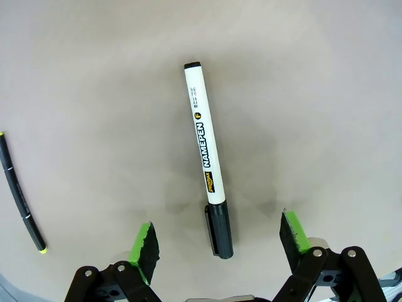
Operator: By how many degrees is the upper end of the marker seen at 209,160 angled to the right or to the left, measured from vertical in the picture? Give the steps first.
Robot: Ends: upper 193,62; lower 223,259
Result: 9° left.
